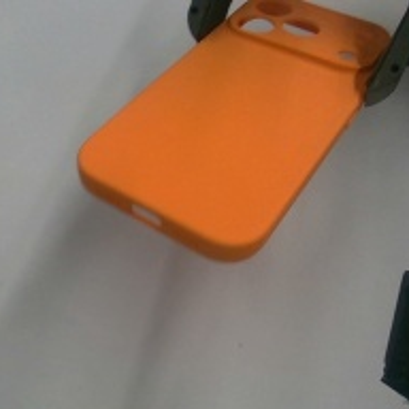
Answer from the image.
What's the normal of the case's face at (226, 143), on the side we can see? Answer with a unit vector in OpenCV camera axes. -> [0.16, -0.65, -0.74]
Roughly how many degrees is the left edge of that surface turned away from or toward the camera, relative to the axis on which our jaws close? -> Toward by 1°.
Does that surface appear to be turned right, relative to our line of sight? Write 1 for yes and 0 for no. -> 1
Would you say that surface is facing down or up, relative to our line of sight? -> Up.
